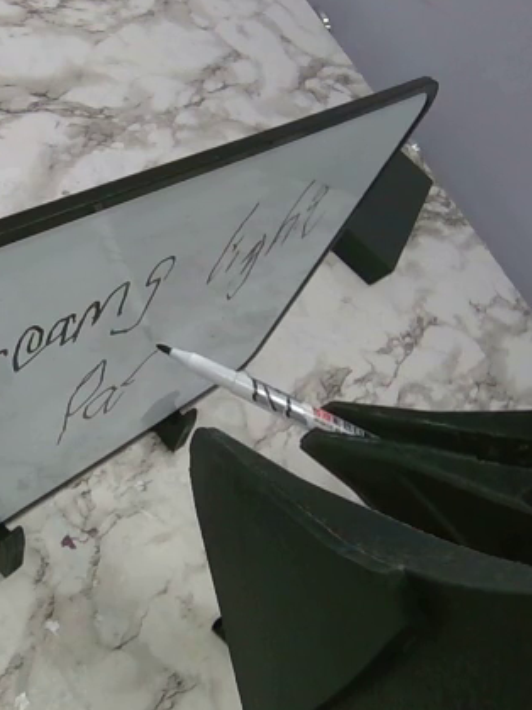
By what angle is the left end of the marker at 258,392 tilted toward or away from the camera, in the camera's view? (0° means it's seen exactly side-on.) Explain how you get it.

Ends: left 157,346; right 370,443
Axis, right to left (right, down, forward): [-0.91, -0.42, -0.03]
Result: 3° toward

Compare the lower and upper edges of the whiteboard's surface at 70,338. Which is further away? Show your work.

Normal (right, down, forward): [0.71, 0.68, -0.20]
Result: Lower

